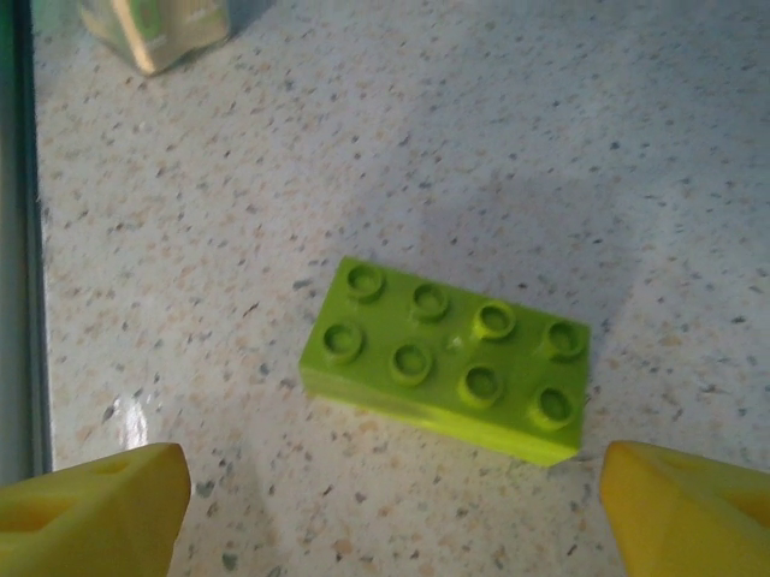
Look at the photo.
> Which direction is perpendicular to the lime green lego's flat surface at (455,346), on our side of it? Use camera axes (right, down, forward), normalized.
(0.07, -0.49, -0.87)
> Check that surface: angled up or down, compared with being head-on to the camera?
Up.
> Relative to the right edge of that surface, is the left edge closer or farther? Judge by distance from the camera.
Closer.
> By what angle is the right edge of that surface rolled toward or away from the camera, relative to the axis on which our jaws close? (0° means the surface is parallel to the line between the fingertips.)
5 degrees away.
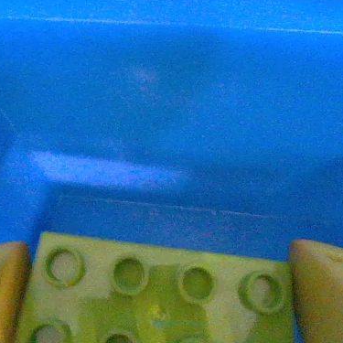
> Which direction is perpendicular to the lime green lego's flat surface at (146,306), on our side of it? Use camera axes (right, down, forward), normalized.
(0.07, -0.24, -0.97)
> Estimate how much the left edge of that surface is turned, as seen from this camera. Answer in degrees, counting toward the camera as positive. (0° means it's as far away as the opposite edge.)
0
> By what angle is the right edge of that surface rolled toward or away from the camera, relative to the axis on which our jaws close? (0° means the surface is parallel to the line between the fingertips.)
2 degrees away.
